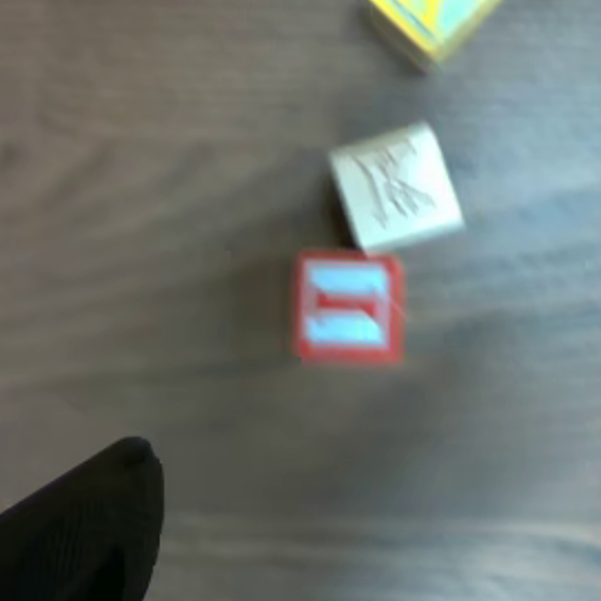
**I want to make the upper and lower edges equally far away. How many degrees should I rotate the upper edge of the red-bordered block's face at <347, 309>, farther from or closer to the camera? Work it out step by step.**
Normal (right, down, forward): x=-0.16, y=0.10, z=-0.98
Result: Turn it 6° farther from the camera

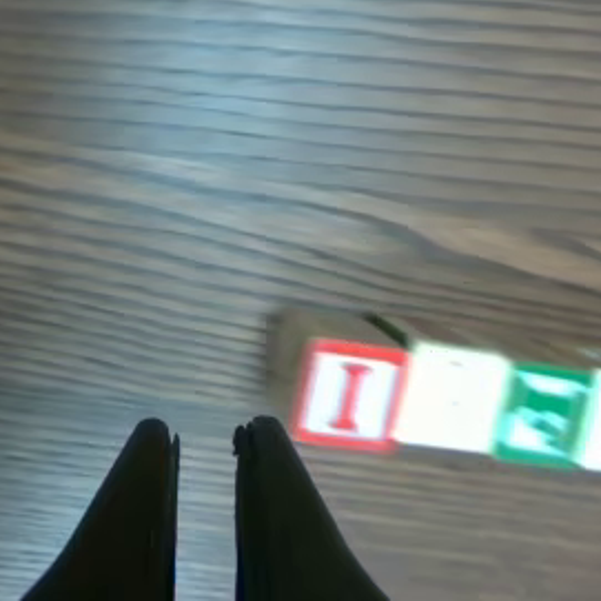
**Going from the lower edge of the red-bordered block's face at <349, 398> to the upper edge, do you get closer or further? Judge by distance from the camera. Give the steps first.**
Normal (right, down, forward): x=0.28, y=0.25, z=-0.93
Result: Closer

